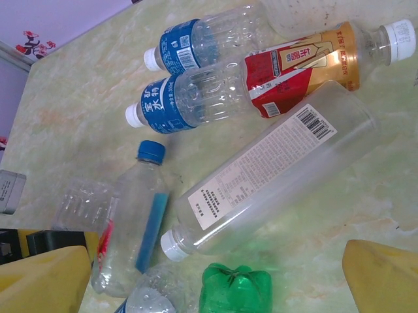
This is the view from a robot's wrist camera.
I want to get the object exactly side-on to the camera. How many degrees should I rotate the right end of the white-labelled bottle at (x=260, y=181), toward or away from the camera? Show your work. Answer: Ends: right (x=362, y=103); left (x=166, y=254)
Axis, left to right (right, down, forward): (0.75, -0.63, -0.20)
Result: turn it away from the camera by 8 degrees
